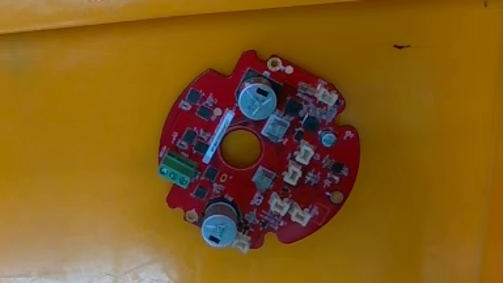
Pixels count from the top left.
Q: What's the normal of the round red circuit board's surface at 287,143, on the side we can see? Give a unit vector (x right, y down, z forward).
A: x=-0.01, y=0.31, z=-0.95
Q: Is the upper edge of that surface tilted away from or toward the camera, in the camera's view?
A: toward the camera
